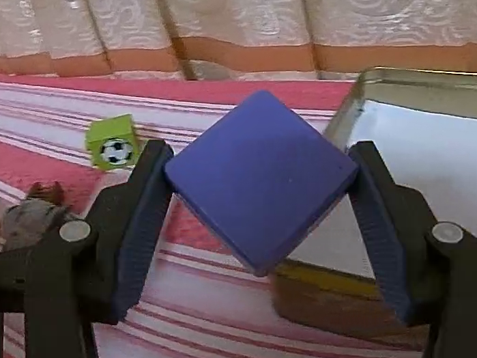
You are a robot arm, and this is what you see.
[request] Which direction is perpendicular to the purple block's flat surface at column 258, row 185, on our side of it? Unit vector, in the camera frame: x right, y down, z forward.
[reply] [-0.03, -0.39, -0.92]
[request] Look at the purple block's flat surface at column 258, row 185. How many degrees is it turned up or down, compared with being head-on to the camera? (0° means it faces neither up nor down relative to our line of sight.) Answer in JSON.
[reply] {"direction": "up", "degrees": 22}
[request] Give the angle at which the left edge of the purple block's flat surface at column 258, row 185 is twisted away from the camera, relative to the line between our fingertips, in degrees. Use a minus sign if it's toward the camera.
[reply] 0
